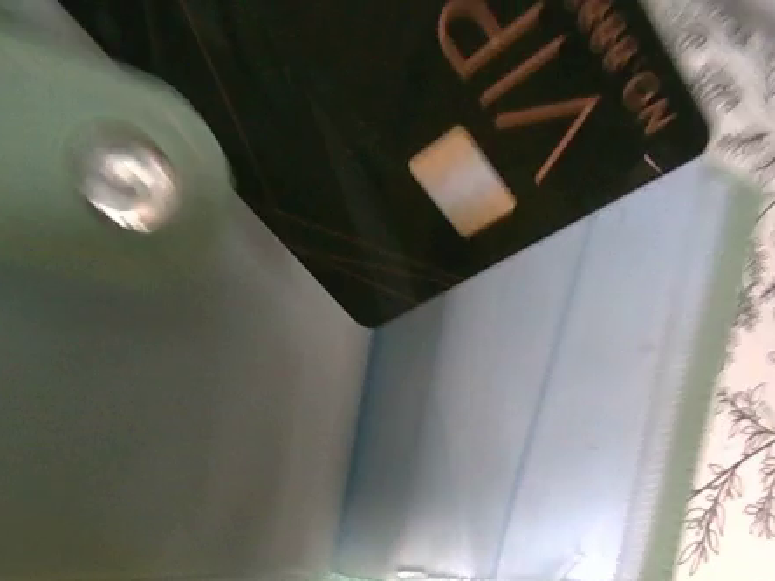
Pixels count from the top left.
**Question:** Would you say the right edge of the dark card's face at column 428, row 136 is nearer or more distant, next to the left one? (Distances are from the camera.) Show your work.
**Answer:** Normal (right, down, forward): x=-0.33, y=0.55, z=-0.77
Result: nearer

